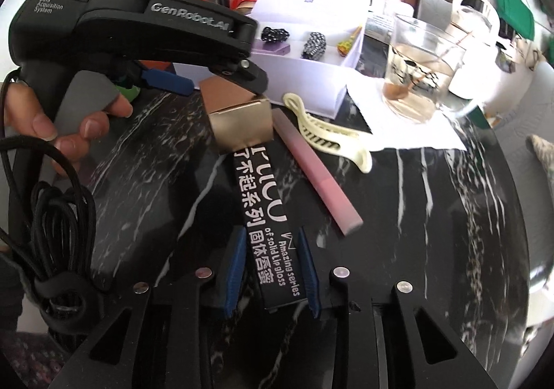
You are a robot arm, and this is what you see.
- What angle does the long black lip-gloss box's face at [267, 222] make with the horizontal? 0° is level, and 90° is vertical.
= 4°
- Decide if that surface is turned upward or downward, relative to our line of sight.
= up
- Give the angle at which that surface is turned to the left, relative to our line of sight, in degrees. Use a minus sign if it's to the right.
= 6
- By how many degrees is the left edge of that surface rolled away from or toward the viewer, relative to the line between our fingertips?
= 5° away
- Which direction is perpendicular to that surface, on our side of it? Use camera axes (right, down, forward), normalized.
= (-0.07, -0.46, -0.89)
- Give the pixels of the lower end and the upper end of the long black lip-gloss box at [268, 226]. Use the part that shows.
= [287, 305] and [250, 146]
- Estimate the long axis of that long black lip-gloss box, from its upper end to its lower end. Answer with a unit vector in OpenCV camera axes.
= (0.23, 0.86, -0.46)
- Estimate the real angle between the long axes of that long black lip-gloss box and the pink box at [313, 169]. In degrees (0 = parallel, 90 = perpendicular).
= 12°
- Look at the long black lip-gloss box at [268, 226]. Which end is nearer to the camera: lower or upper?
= lower
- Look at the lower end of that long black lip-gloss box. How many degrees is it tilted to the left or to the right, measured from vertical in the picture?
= 13° right
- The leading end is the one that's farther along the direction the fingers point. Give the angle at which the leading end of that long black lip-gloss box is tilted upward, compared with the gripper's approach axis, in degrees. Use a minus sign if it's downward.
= 42
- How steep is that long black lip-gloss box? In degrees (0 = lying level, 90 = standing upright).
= 3°
